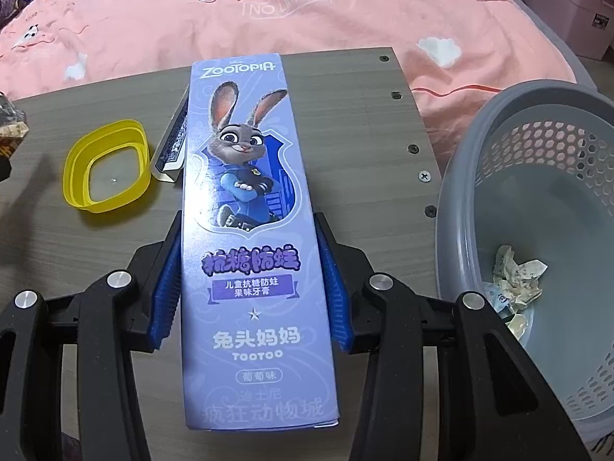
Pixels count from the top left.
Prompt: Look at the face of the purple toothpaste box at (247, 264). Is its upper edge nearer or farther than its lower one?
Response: farther

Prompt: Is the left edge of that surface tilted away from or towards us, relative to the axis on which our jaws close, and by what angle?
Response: away by 5 deg

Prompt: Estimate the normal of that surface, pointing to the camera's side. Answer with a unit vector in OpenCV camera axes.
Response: [0.07, -0.35, -0.94]

